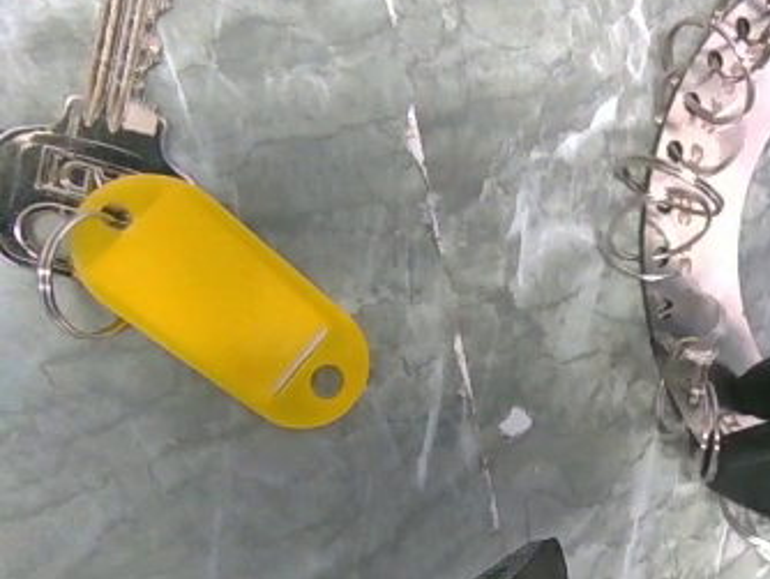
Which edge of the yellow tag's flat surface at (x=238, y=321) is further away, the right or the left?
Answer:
The right edge.
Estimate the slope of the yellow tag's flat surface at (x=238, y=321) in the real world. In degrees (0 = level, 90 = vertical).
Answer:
7°.
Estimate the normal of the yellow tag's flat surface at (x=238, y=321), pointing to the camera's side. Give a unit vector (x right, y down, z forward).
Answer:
x=0.46, y=0.08, z=-0.88
